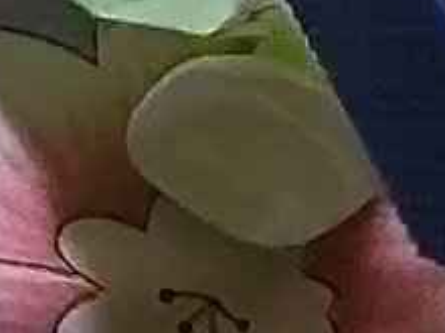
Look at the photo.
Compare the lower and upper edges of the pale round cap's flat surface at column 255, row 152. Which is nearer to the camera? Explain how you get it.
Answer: Normal (right, down, forward): [-0.34, 0.70, -0.63]
Result: upper
